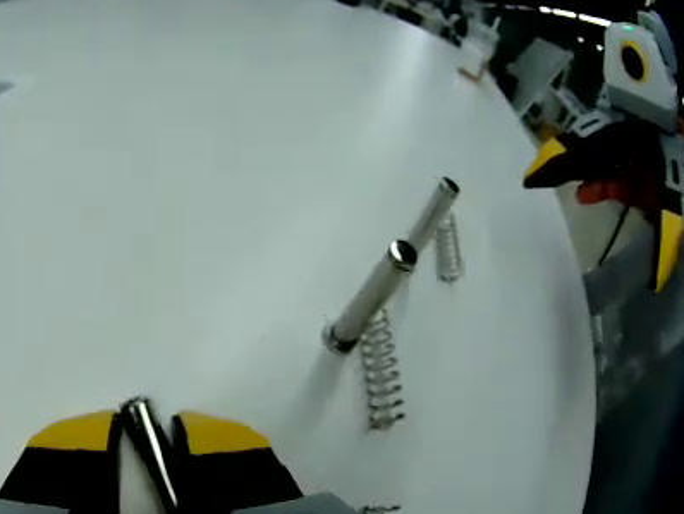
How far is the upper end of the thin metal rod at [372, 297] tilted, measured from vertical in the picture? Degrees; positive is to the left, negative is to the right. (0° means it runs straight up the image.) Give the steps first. Ends: upper [409, 244]; lower [331, 348]
Result: -37
